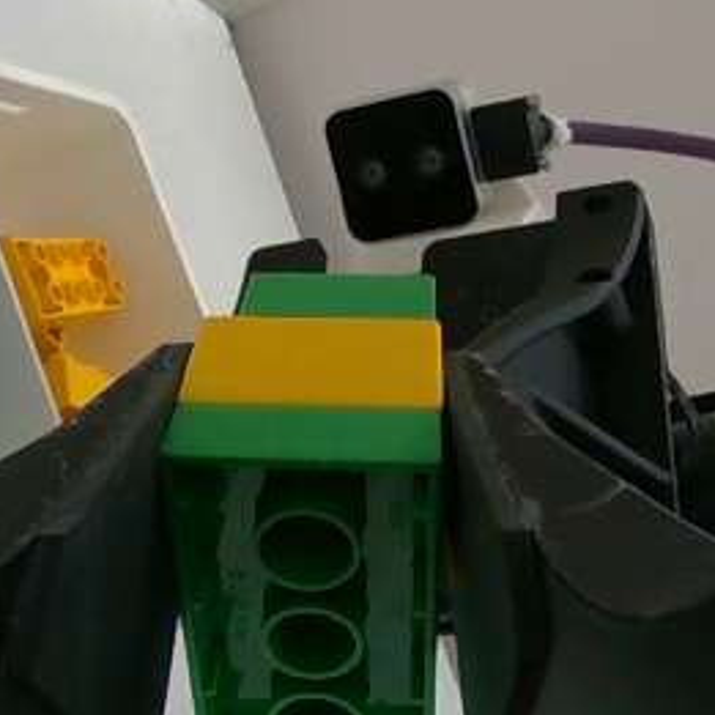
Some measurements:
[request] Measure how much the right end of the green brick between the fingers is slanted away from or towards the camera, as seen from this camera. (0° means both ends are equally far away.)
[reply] 5 deg towards
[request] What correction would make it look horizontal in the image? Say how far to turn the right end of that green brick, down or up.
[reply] turn it 1 deg up
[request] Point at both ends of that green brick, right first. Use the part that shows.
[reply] [434, 296] and [242, 295]
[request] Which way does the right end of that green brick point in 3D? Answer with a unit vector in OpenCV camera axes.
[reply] x=1.00, y=0.01, z=-0.07
